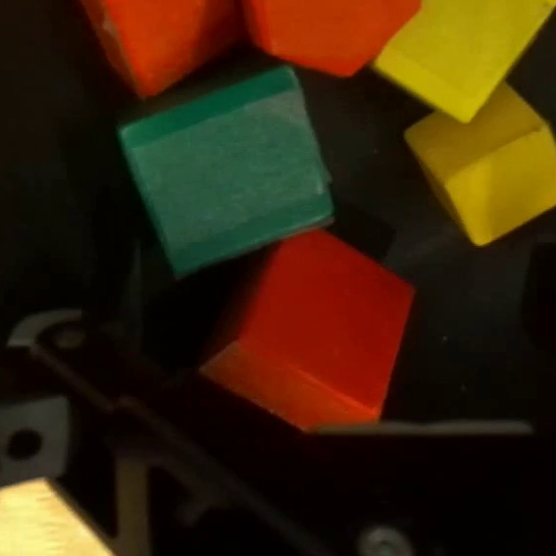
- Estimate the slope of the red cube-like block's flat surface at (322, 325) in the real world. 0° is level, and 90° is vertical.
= 51°
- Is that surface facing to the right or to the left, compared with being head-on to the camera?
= right
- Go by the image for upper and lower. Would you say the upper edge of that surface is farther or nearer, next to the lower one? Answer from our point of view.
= farther
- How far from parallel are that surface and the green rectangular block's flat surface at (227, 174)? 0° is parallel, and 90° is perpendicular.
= 50°
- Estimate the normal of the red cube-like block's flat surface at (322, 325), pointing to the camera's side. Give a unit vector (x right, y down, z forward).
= x=0.45, y=-0.38, z=-0.81
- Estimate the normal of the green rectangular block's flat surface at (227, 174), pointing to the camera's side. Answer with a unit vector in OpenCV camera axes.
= x=0.22, y=0.44, z=-0.87
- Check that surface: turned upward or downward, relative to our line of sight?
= down
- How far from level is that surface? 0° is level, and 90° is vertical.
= 5°
